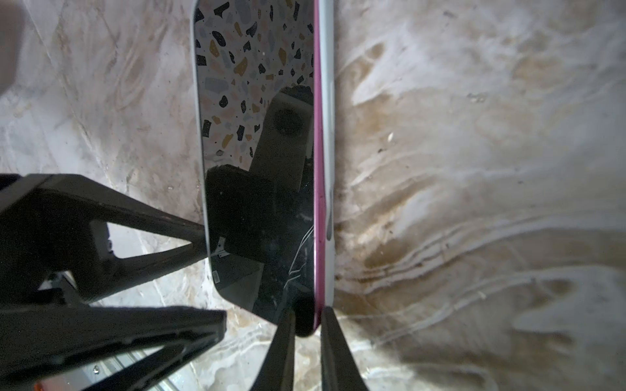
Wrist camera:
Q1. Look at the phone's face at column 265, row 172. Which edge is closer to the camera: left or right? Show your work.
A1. Normal (right, down, forward): [-0.46, 0.09, -0.88]
Result: right

